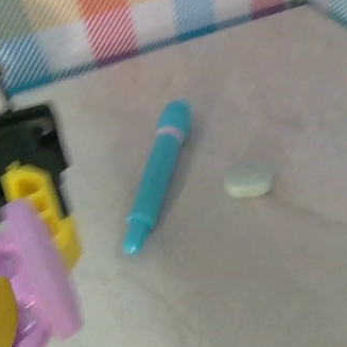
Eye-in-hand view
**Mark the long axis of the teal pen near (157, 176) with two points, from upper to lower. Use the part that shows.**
(182, 101) and (131, 254)

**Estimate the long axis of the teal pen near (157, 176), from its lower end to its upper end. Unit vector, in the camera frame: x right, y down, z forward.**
[0.23, -0.77, 0.59]

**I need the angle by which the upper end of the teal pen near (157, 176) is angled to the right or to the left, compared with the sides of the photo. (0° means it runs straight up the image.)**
right by 18°

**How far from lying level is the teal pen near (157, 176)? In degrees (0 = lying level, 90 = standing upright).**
4°

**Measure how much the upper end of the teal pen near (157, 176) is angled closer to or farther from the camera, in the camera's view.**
farther by 37°

